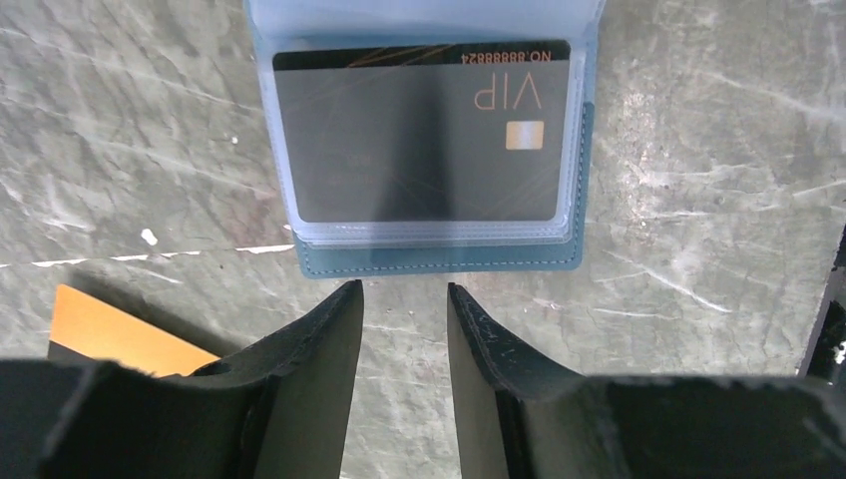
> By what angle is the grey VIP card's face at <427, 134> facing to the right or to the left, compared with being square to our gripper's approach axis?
to the left by 5°
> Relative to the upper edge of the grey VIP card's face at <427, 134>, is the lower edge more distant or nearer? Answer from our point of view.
more distant
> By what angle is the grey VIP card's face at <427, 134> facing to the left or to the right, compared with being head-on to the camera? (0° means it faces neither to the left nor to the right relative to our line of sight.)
to the left by 5°
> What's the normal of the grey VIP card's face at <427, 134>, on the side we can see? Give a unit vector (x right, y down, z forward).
(-0.09, 0.44, -0.90)
